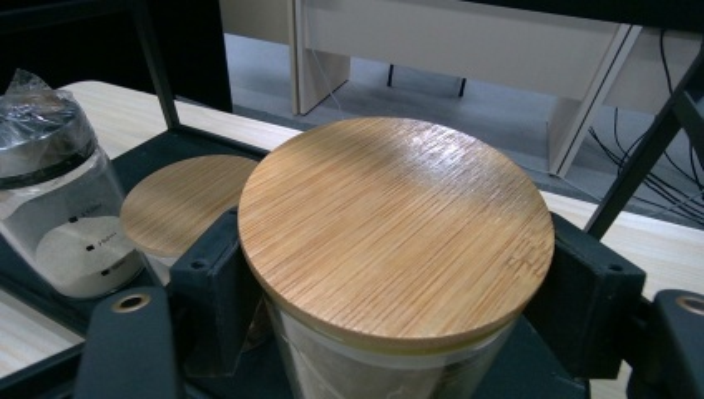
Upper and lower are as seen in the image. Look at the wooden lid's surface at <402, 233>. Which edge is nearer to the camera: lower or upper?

lower

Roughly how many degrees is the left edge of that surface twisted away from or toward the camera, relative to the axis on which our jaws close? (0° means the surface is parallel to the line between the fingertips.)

toward by 1°

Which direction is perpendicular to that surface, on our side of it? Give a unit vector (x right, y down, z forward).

(0.03, -0.71, -0.70)

